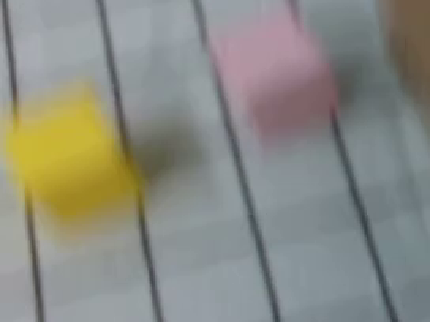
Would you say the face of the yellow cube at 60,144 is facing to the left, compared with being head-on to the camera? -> yes
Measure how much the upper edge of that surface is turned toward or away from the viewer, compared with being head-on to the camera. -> away by 35°
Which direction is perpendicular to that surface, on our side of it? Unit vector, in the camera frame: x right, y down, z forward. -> [-0.24, -0.53, -0.81]
